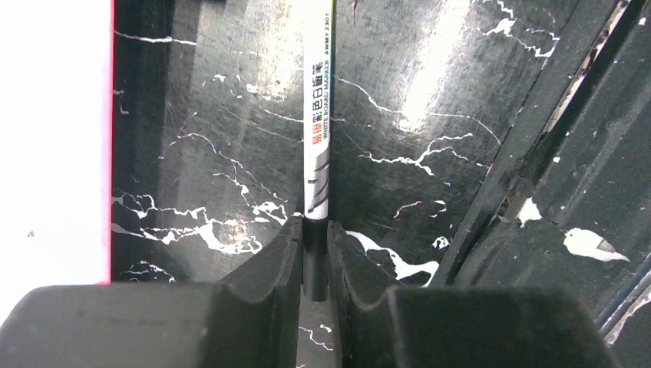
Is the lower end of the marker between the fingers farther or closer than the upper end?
Farther.
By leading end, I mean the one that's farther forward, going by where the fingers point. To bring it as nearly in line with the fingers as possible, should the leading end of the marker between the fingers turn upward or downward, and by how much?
Turn it 60° downward.
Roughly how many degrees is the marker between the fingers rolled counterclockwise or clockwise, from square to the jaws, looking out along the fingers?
1° clockwise.
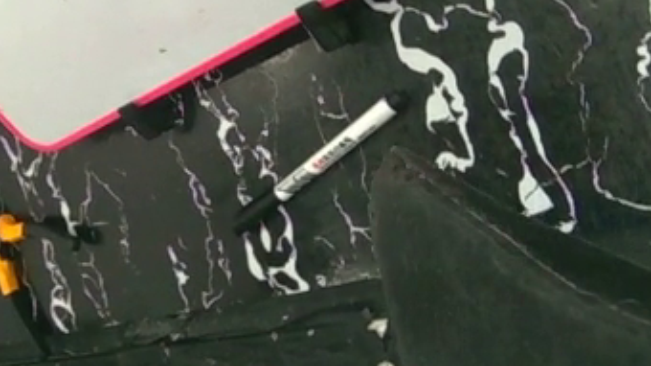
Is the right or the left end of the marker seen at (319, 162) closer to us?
The right end.
